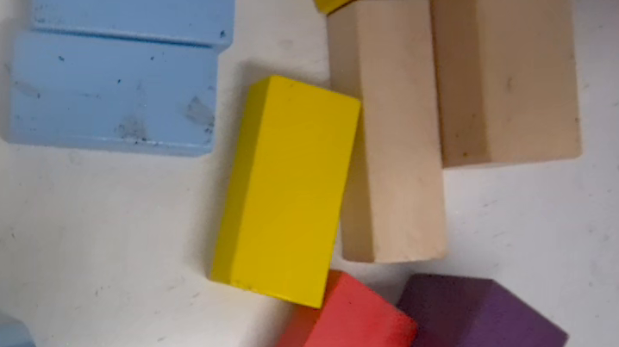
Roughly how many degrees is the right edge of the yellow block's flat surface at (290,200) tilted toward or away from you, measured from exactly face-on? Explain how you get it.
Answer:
Normal (right, down, forward): (0.50, -0.09, -0.86)
Result: Away from me by 28 deg.
